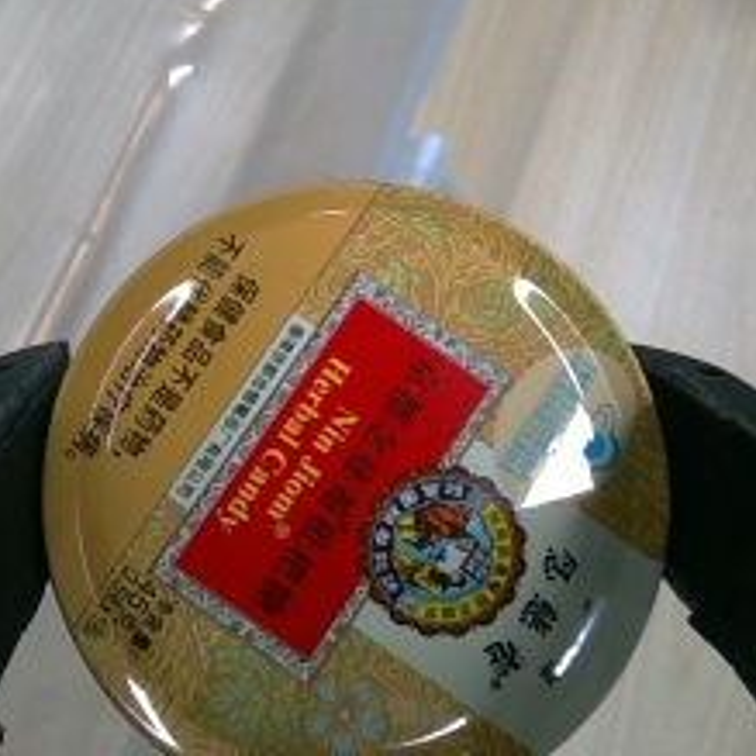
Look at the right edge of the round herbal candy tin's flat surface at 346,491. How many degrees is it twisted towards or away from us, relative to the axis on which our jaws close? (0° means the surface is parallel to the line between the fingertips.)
0°.
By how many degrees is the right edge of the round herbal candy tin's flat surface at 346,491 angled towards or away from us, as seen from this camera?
6° away.
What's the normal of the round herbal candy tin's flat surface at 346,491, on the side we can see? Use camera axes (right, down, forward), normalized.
x=0.14, y=-0.05, z=-0.99
